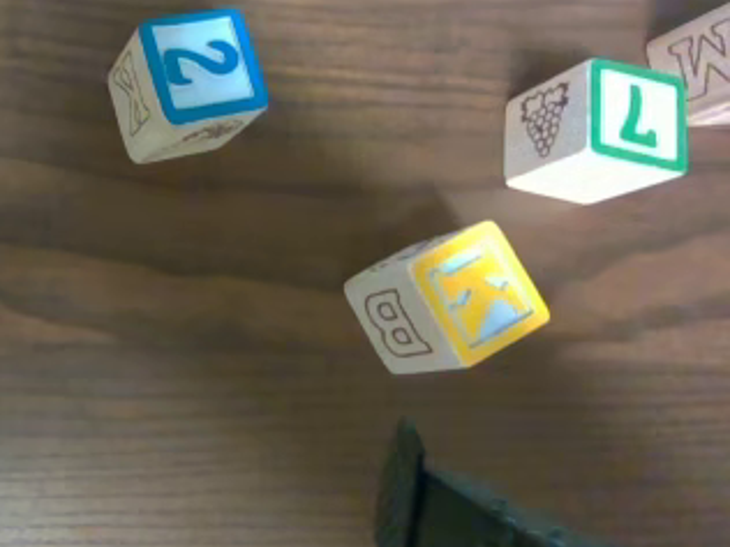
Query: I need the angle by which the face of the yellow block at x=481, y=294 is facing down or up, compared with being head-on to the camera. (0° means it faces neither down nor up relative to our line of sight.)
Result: up by 13°
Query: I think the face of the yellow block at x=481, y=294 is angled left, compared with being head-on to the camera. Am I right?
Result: nope
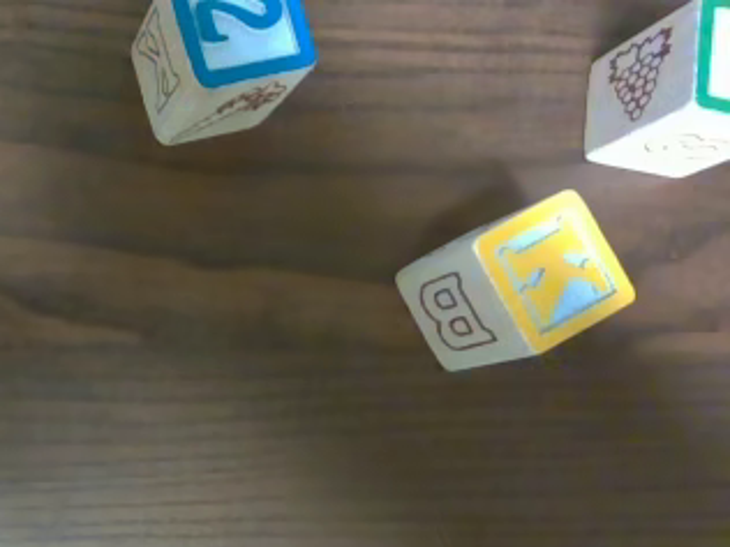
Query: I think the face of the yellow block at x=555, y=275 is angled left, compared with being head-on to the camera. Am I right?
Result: nope
